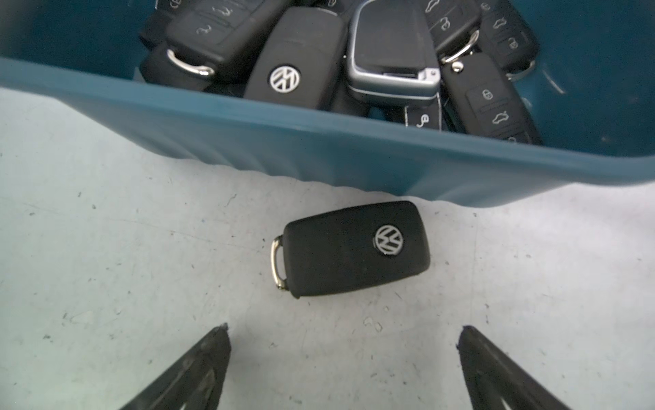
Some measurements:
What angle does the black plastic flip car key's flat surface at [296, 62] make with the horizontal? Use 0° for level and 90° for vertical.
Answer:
1°.
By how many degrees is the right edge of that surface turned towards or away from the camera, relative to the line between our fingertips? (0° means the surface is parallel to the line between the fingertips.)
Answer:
Away by 2°.
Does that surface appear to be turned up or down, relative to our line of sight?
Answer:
Up.
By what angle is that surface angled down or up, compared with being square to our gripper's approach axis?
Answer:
Up by 43°.
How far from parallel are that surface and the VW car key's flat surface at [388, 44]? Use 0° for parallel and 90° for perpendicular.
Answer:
2°.
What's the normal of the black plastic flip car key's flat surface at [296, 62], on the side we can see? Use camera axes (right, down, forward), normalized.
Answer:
x=0.02, y=-0.28, z=-0.96
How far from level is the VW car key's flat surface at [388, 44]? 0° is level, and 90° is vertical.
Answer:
2°.
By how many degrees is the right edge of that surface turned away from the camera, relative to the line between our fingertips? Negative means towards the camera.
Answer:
0
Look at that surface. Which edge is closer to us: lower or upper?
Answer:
Lower.
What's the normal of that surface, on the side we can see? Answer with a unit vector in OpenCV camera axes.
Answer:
x=-0.02, y=-0.26, z=-0.96
